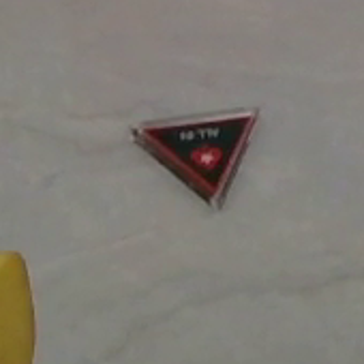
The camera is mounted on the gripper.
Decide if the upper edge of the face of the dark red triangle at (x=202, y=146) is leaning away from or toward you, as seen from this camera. away from me
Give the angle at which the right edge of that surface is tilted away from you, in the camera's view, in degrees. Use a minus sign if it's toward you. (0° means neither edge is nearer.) 1
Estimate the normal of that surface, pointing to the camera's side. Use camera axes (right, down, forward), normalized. [-0.01, -0.69, -0.73]
